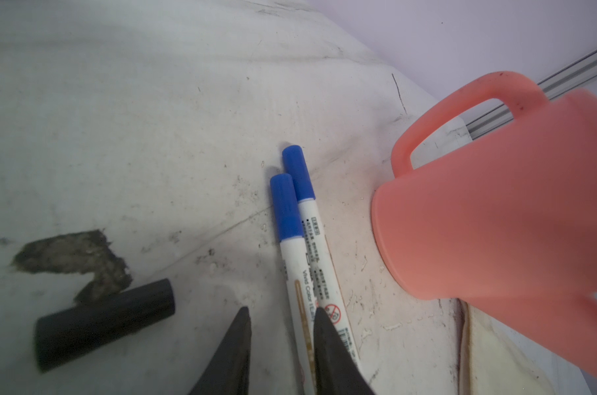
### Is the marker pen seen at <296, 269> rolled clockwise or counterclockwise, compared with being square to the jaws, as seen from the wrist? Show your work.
Ends: upper <281, 174>; lower <315, 394>
Axis, lower to upper (right, down, forward): [-0.17, -0.95, 0.25]
Fingers: [-0.07, -0.46, 0.89]
Result: Counterclockwise

